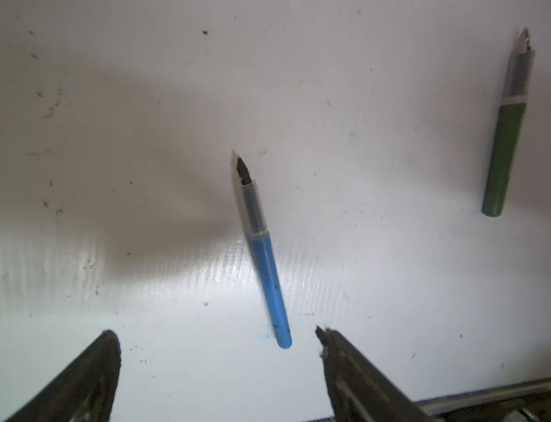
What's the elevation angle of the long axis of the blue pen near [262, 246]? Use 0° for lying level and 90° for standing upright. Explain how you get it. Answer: Ends: upper [241, 156]; lower [285, 348]
Axis, lower to upper (right, down, forward): (-0.20, -0.94, -0.29)
Up: (0.45, 0.22, -0.86)
Result: 3°.
